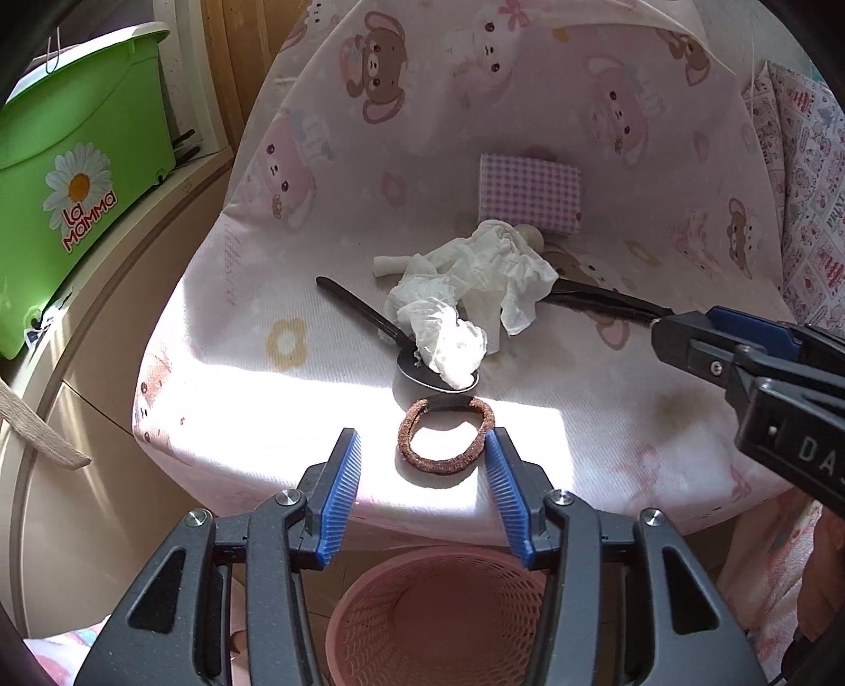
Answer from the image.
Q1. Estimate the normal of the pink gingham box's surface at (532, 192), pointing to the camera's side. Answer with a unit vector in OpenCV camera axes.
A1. (-0.10, 0.25, -0.96)

